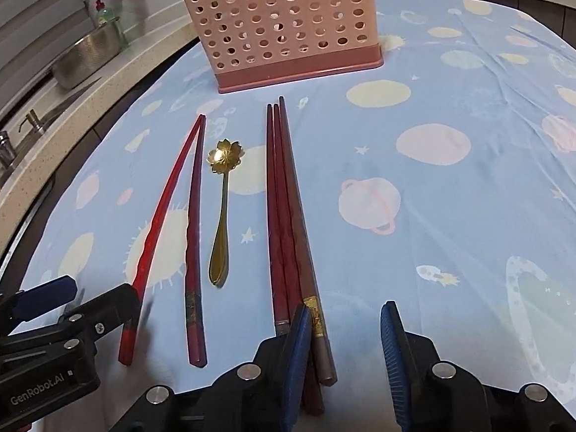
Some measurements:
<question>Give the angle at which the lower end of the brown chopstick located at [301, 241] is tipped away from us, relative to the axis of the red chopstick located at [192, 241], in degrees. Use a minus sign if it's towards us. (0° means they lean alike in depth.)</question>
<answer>1</answer>
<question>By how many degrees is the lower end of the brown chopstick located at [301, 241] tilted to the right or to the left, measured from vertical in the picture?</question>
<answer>Right by 10°</answer>
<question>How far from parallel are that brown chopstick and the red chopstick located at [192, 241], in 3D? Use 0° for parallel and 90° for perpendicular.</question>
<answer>5°</answer>
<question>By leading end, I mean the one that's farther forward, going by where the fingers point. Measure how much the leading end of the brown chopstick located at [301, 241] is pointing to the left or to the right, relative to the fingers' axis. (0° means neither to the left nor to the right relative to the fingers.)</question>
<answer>Left by 16°</answer>
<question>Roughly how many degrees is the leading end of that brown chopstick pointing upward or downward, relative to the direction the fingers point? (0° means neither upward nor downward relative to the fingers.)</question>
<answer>Up by 38°</answer>
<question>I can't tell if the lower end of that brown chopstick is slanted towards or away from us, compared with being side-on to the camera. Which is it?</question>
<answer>Towards</answer>
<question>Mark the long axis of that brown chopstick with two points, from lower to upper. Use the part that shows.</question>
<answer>[329, 385] and [279, 96]</answer>
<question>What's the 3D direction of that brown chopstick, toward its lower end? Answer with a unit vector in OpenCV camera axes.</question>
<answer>[0.10, 0.73, -0.68]</answer>
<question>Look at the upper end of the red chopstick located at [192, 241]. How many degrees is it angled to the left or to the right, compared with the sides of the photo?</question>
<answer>Right by 1°</answer>
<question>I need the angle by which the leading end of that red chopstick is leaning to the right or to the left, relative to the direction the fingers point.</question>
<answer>Left by 22°</answer>
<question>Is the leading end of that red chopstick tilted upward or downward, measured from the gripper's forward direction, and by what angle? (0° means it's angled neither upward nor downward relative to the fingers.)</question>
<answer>Up by 36°</answer>
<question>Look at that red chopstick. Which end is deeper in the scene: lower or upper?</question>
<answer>Upper</answer>
